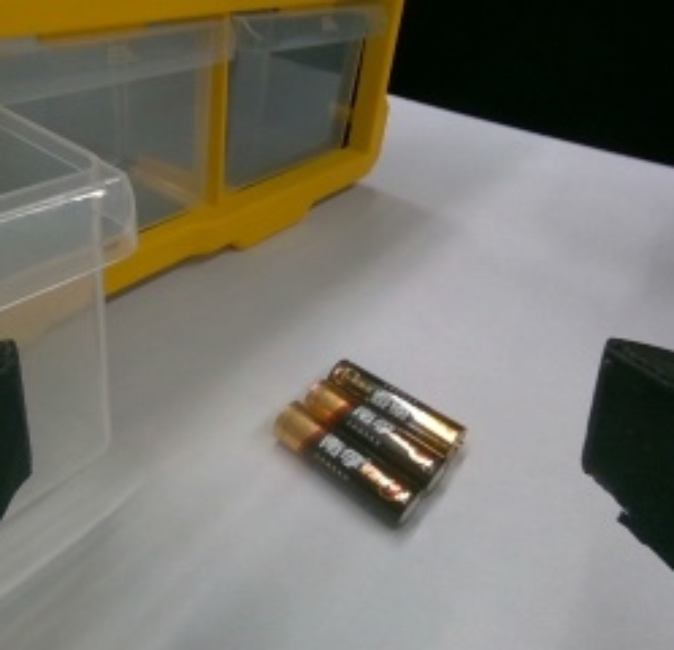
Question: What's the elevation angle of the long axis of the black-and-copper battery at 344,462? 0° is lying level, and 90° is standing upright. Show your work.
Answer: Ends: right 414,510; left 278,416
Axis, left to right (right, down, forward): [0.79, 0.43, -0.42]
Up: [0.16, -0.80, -0.58]
Result: 2 degrees

